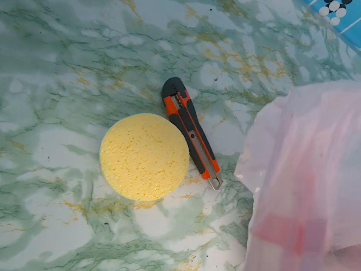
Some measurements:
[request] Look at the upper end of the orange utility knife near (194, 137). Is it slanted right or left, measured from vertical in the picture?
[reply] Left.
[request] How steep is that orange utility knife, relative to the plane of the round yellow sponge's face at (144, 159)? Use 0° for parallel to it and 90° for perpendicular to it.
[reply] 4 degrees.
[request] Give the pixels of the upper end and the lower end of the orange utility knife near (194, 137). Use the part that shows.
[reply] (167, 79) and (218, 188)
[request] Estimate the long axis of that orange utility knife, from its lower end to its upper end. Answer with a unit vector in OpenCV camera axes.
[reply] [-0.44, -0.90, 0.02]
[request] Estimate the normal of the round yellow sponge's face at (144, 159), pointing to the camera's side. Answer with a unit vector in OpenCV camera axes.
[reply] [0.25, -0.22, -0.94]
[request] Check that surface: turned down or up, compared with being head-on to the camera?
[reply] Up.
